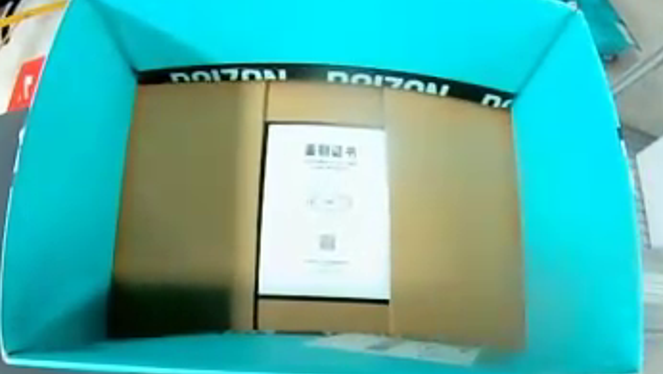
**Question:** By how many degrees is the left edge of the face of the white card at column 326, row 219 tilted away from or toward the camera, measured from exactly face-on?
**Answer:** Toward the camera by 2°.

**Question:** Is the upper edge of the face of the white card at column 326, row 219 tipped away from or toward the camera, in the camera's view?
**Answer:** Away from the camera.

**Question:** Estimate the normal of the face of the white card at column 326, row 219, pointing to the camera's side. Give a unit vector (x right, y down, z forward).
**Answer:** (0.05, -0.33, -0.94)

